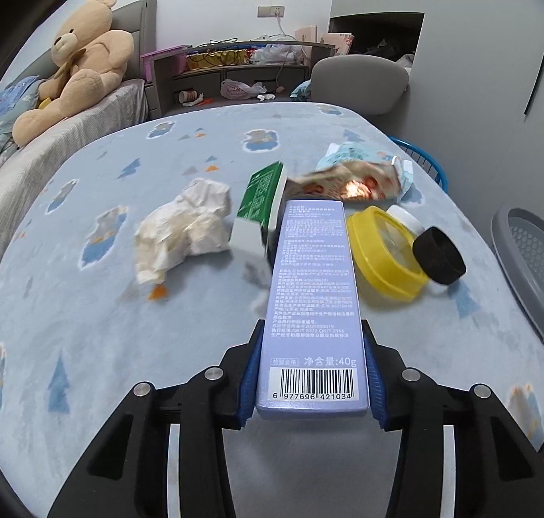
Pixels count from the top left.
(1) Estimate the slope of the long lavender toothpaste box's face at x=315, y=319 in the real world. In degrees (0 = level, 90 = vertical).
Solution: 8 degrees
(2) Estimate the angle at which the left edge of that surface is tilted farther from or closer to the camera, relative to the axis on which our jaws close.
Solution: 0 degrees
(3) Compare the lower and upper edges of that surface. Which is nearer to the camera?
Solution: Lower
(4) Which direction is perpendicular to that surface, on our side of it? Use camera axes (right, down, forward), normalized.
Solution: (-0.10, -0.71, -0.70)
